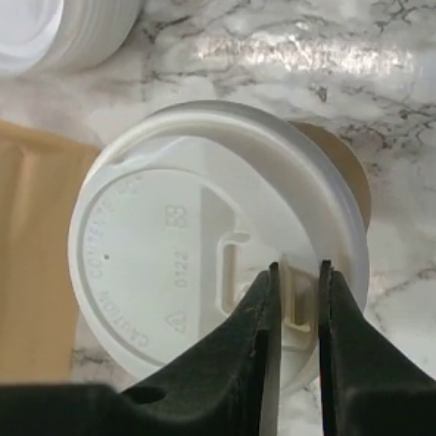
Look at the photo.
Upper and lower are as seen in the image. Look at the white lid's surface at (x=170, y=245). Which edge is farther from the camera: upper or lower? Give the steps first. Normal (right, down, forward): (-0.46, 0.30, -0.84)
Result: Lower
